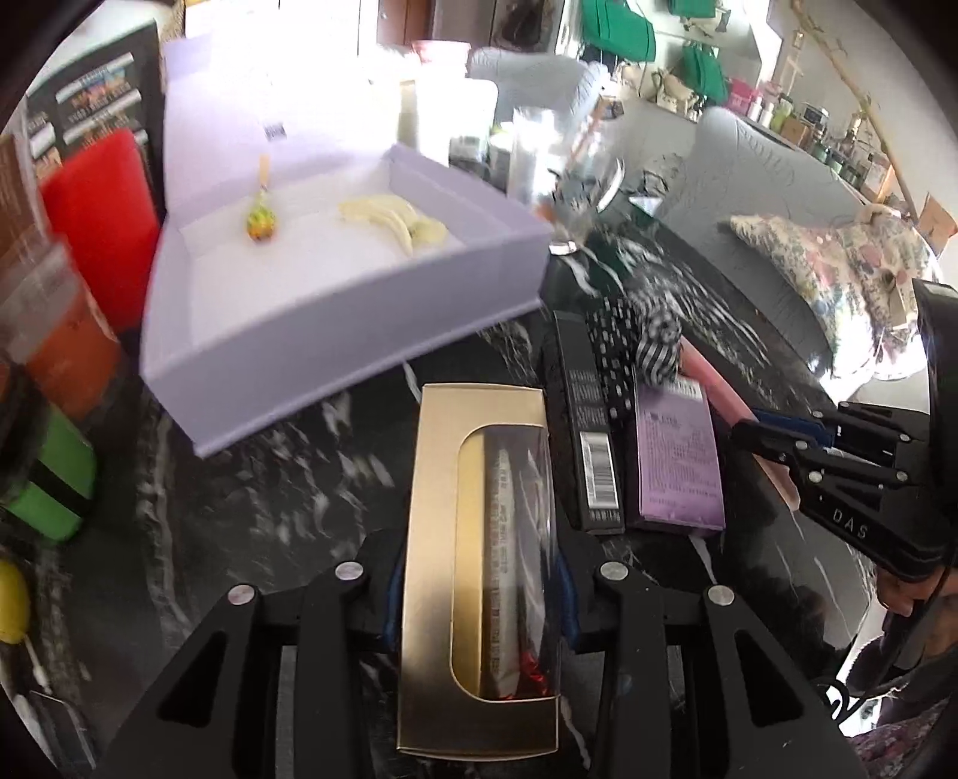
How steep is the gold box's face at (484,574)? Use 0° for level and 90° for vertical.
5°
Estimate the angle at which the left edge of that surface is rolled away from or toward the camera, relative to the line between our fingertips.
toward by 7°
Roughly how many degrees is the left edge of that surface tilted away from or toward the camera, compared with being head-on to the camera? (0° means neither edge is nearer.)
toward by 9°
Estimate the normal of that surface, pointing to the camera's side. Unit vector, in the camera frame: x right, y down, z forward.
[0.14, -0.54, -0.83]
